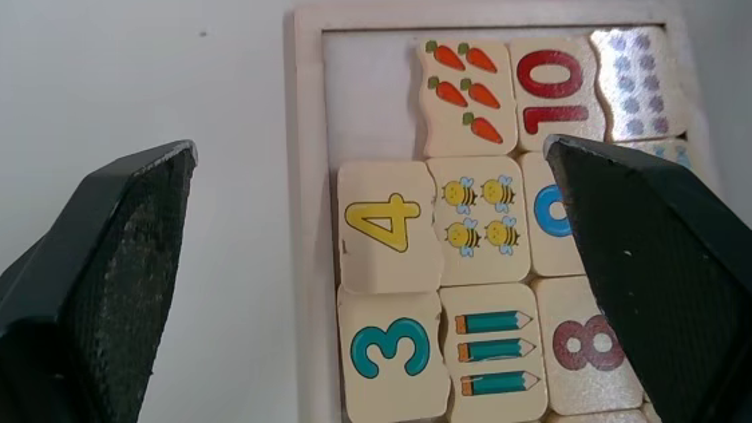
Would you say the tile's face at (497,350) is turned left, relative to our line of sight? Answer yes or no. No
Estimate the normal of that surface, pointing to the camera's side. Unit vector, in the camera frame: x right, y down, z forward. x=0.17, y=0.00, z=-0.99
